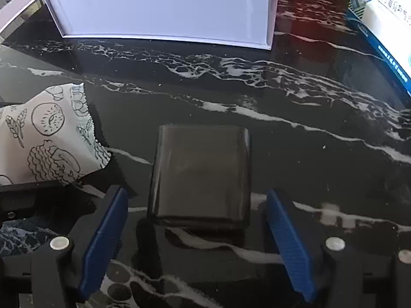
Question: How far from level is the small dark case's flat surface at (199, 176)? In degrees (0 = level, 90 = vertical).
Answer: 6 degrees.

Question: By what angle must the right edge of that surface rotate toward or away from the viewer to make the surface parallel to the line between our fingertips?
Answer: Turn it 5 degrees away from the viewer.

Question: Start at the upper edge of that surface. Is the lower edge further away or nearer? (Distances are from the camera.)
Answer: Nearer.

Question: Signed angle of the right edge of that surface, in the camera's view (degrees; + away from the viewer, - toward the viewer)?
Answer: -4

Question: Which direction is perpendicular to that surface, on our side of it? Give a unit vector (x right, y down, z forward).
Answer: x=-0.05, y=-0.42, z=-0.91

